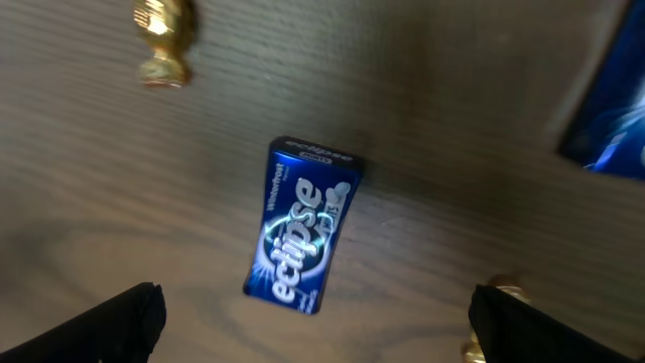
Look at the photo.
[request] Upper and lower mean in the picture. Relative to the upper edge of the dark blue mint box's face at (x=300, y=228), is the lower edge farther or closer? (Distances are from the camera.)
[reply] farther
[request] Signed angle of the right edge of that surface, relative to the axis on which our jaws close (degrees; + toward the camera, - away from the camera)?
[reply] 7
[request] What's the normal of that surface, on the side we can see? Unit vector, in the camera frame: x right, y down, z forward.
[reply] [-0.13, 0.38, -0.92]
